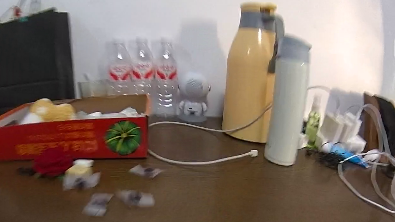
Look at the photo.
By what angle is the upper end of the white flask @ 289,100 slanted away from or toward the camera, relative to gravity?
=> 0°
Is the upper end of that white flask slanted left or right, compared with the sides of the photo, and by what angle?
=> right by 7°
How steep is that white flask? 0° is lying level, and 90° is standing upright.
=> 89°
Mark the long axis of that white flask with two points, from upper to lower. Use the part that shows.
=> 293,35 and 277,164
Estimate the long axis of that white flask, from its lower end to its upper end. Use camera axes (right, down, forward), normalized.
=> [0.06, -0.97, -0.21]
